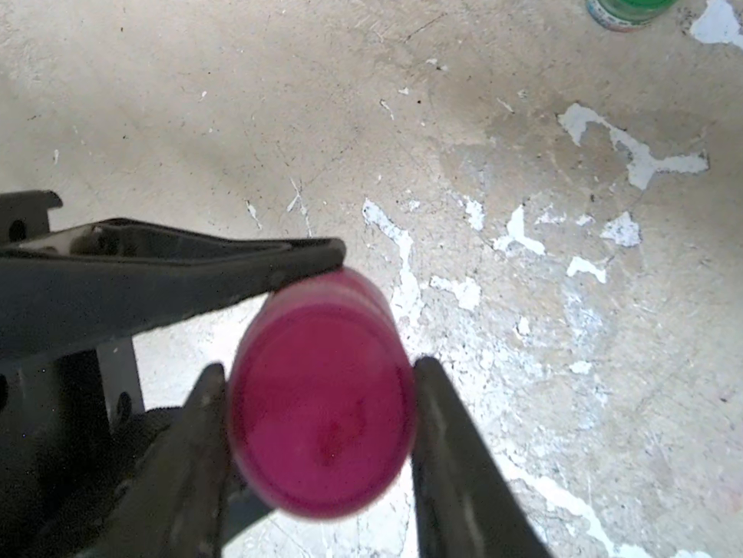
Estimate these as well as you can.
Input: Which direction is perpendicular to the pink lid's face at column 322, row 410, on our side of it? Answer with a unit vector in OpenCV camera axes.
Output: x=0.07, y=0.07, z=-1.00
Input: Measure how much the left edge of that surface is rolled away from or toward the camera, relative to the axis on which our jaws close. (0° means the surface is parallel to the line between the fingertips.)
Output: away by 2°
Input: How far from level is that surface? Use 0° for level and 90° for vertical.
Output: 14°
